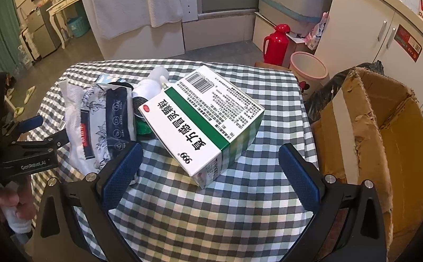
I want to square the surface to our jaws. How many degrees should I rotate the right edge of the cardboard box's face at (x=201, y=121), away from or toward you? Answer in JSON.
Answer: {"turn": "toward", "degrees": 2}
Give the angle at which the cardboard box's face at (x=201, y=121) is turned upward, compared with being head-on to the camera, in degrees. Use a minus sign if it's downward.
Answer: 24
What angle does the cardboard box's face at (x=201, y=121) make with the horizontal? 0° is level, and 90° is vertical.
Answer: 8 degrees
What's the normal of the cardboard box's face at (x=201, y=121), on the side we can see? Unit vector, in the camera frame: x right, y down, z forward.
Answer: x=0.03, y=-0.34, z=-0.94
